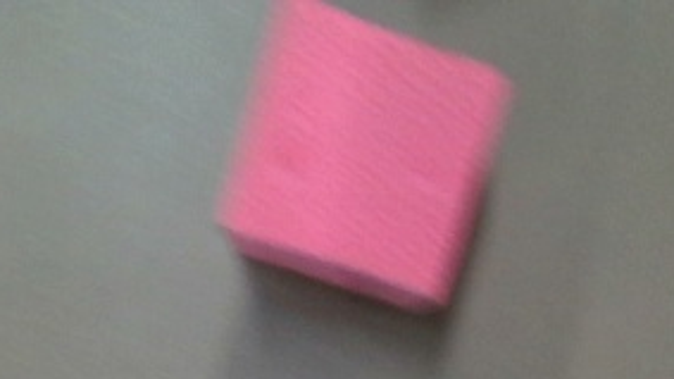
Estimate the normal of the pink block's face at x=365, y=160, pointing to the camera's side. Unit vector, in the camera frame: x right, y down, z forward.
x=0.01, y=-0.17, z=-0.98

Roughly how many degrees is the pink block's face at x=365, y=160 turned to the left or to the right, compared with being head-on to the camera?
3° right.

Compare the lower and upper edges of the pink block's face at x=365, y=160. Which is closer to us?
Lower.

